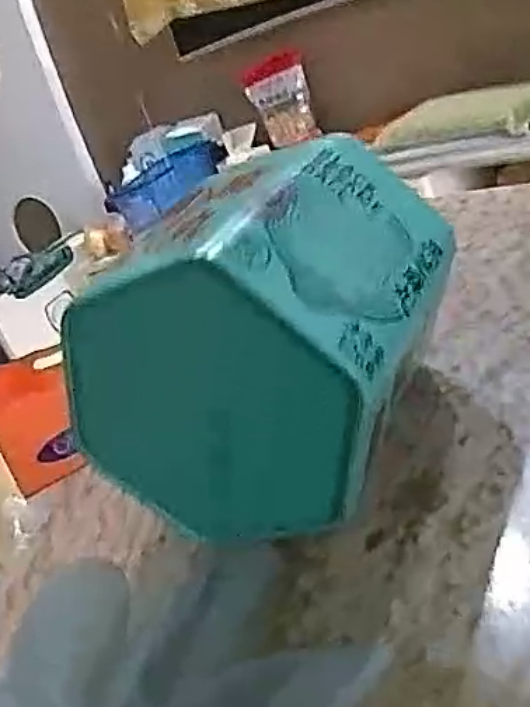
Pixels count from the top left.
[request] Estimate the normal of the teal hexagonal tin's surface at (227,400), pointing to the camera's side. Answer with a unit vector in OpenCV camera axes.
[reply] x=-0.40, y=0.55, z=-0.73
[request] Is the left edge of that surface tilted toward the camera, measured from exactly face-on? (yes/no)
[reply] No
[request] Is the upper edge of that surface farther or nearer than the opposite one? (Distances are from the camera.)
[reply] Nearer
